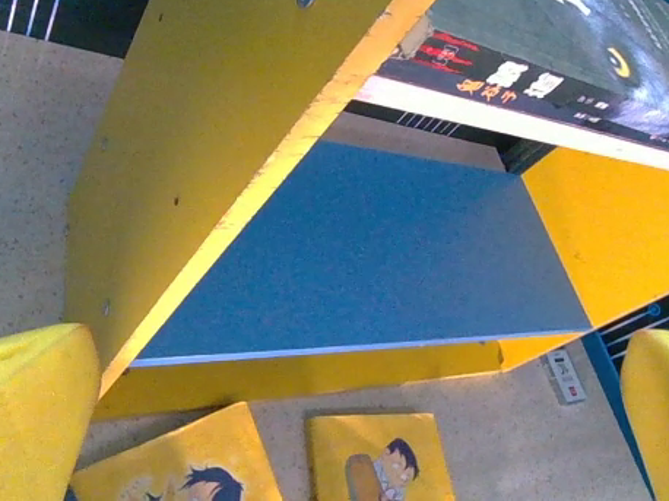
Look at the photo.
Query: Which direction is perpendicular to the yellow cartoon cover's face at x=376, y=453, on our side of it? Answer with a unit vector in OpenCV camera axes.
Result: (0.46, -0.48, -0.75)
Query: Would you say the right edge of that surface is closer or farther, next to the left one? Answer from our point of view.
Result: Farther.
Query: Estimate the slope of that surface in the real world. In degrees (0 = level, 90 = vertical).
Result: 4 degrees.
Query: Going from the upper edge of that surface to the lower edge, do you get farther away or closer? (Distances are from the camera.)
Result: Closer.
